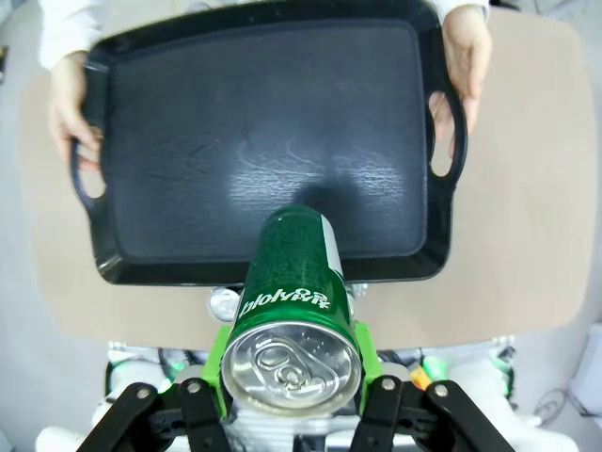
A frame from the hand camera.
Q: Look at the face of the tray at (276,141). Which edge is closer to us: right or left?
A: the right edge
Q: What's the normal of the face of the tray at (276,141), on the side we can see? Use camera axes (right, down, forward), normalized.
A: [-0.11, 0.21, -0.97]
